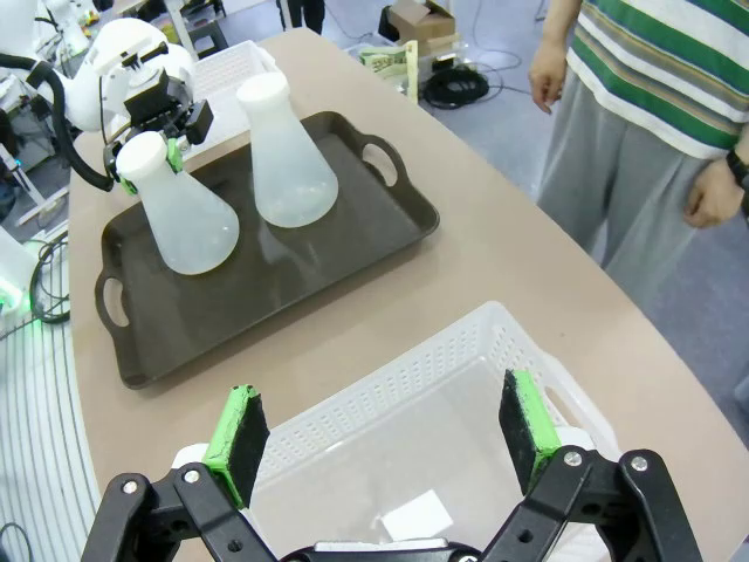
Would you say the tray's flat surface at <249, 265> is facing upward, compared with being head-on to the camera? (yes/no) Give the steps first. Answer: Normal (right, down, forward): [-0.11, -0.54, -0.84]
Result: Yes.
